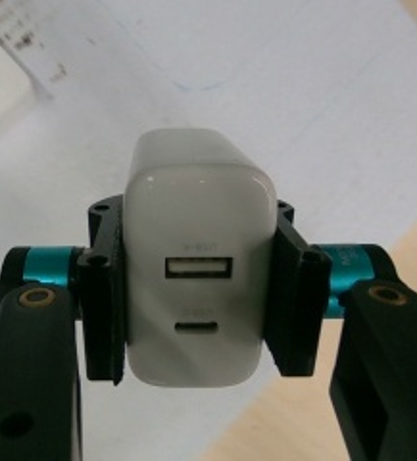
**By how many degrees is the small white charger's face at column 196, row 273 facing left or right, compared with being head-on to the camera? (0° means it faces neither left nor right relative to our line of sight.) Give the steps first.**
Normal (right, down, forward): (0.15, 0.29, -0.94)
Result: Right by 8°

